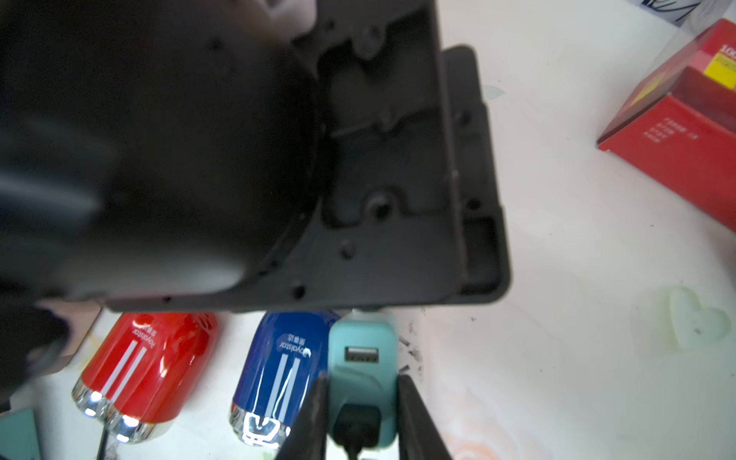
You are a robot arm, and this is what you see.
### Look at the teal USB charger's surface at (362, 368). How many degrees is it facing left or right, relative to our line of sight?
6 degrees left

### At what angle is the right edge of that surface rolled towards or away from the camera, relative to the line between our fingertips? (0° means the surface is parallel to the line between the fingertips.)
6 degrees towards

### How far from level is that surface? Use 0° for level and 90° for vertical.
3 degrees

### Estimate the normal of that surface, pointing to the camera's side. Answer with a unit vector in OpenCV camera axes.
[-0.09, -0.25, -0.96]

